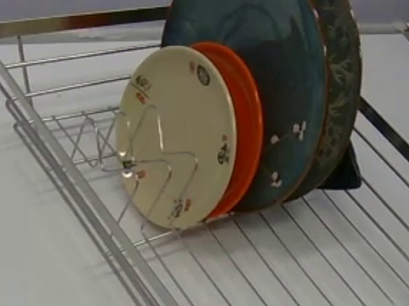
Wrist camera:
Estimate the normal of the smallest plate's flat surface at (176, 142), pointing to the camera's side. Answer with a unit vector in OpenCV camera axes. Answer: (-0.69, -0.04, -0.73)
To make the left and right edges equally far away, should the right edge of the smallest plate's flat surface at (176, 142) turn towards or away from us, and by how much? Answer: turn it away from us by 46°
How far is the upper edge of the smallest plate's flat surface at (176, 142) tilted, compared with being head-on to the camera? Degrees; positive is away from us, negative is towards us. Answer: 4
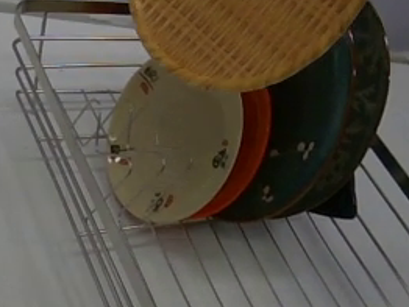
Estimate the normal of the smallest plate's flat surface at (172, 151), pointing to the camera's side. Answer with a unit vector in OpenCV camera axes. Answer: (-0.60, -0.18, -0.78)
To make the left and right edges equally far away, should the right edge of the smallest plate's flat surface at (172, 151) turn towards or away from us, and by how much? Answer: turn it away from us by 40°
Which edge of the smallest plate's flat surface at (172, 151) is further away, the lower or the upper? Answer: upper
